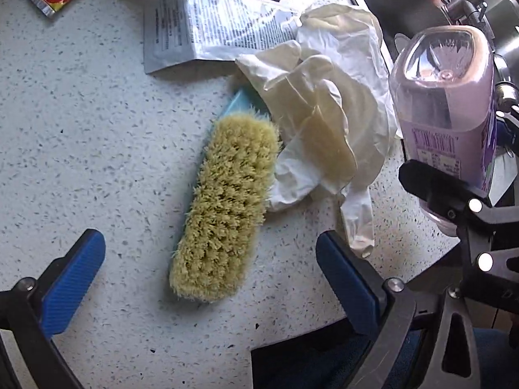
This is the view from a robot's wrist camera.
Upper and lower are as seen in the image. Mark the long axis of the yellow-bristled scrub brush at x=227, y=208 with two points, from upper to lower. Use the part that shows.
x=249, y=112 and x=201, y=303
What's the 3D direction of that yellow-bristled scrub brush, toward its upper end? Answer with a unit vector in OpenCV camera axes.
(0.21, -0.97, 0.11)
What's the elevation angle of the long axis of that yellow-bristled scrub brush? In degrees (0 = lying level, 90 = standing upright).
1 deg
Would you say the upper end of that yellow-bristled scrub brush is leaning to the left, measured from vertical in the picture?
No
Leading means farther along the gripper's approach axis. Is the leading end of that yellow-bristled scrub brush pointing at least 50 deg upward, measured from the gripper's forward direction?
Yes
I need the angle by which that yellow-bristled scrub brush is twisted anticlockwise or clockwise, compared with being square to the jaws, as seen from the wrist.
16 deg clockwise
